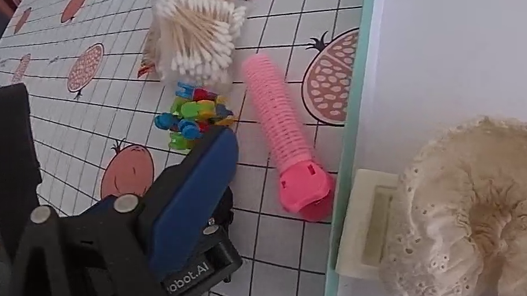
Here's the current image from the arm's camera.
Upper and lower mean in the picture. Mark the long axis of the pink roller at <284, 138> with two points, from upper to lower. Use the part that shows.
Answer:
<255, 54> and <319, 221>
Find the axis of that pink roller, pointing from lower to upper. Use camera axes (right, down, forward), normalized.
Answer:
x=-0.26, y=-0.82, z=0.51
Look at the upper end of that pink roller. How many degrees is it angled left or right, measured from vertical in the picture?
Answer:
21° left.
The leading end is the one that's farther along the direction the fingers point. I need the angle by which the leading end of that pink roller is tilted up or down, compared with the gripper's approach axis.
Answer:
29° up.
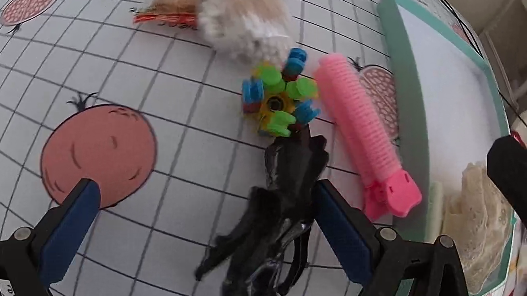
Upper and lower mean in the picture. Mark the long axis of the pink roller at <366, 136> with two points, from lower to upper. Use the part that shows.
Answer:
<396, 220> and <324, 56>
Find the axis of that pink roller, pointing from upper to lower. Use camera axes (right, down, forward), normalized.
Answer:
x=0.36, y=0.91, z=-0.19
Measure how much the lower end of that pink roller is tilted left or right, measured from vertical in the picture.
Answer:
24° right.
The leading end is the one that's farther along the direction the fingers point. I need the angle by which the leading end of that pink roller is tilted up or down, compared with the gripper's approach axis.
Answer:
50° up.
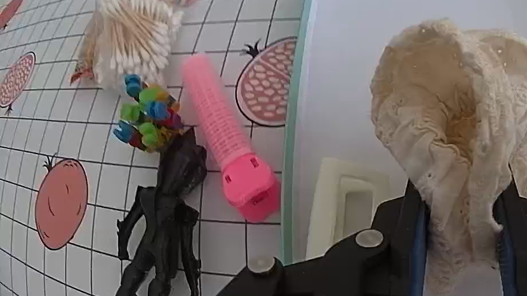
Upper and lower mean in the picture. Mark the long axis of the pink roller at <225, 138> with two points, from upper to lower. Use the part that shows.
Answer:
<191, 55> and <267, 216>
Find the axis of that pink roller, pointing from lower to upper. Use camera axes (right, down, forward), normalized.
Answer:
x=-0.43, y=-0.73, z=0.53
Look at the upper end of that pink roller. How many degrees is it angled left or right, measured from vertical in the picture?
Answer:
25° left.
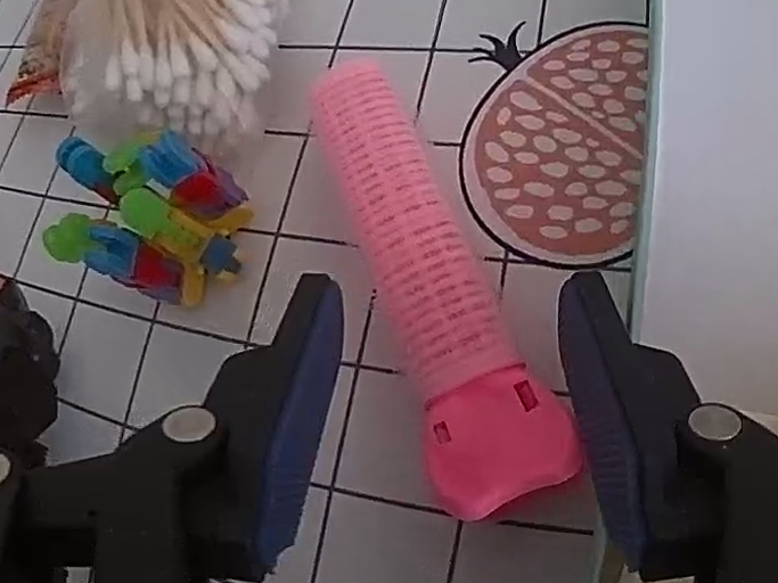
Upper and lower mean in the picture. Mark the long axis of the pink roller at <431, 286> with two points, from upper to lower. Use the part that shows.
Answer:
<341, 65> and <526, 503>
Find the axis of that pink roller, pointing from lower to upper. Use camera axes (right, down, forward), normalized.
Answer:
x=-0.32, y=-0.85, z=0.42
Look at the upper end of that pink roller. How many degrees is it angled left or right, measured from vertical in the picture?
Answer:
23° left.
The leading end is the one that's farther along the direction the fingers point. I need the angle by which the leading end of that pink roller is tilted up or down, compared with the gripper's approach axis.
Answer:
35° up.
